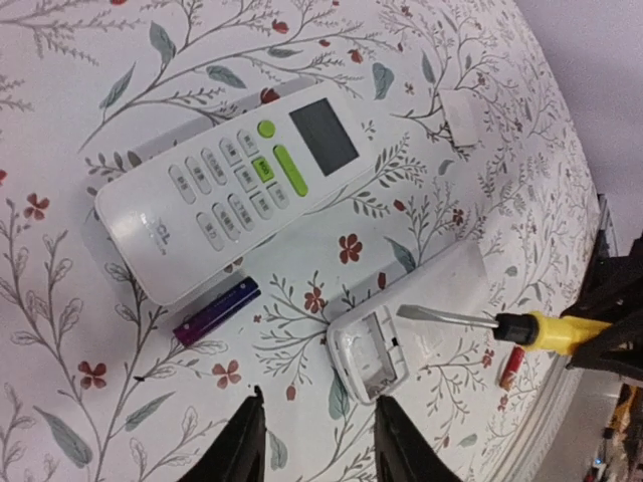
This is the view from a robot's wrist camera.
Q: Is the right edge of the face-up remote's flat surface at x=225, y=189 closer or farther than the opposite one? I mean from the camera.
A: Farther
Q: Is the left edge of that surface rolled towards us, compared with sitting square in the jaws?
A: Yes
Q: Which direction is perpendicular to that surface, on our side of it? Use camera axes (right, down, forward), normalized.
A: x=0.52, y=-0.08, z=-0.85
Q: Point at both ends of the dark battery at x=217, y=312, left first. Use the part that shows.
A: x=179, y=341 and x=256, y=282
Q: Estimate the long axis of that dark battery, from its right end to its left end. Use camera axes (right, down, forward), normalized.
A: x=-0.68, y=0.53, z=-0.52
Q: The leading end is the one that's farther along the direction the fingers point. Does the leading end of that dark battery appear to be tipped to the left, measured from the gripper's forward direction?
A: No
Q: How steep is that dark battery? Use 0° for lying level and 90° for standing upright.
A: 3 deg
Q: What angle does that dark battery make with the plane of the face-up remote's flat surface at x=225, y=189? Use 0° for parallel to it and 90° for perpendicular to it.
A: 3 deg
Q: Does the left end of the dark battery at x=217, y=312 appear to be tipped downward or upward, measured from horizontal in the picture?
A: Down
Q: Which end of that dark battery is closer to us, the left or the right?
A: Left
